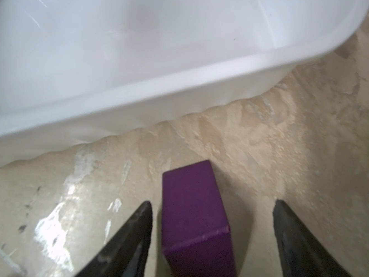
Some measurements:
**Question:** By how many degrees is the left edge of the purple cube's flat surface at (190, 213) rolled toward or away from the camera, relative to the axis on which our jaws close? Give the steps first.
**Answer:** Normal (right, down, forward): x=-0.20, y=-0.76, z=-0.62
Line between the fingertips: x=0.99, y=0.02, z=-0.15
Result: away by 7°

